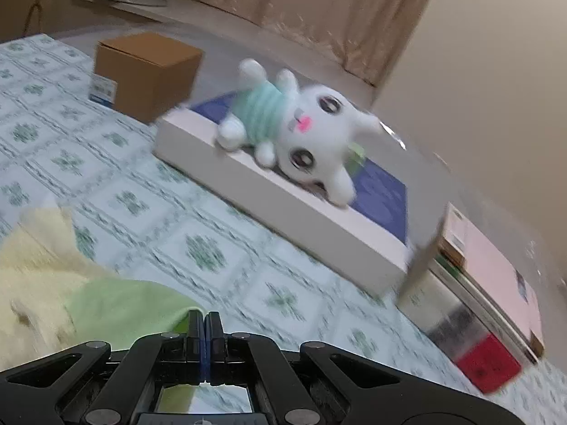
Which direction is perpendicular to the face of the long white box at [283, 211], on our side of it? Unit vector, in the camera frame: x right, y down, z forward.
[-0.25, 0.33, -0.91]

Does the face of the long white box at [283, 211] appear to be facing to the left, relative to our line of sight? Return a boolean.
true

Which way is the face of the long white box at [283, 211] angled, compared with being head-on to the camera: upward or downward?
down

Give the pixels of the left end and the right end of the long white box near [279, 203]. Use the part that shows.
[153, 130] and [400, 283]

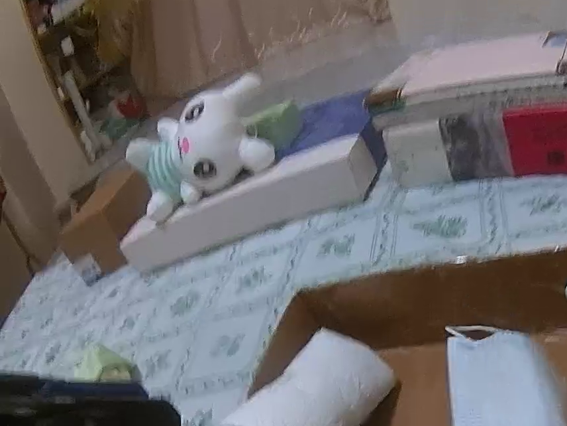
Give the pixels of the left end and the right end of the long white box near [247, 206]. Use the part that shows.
[126, 264] and [375, 160]

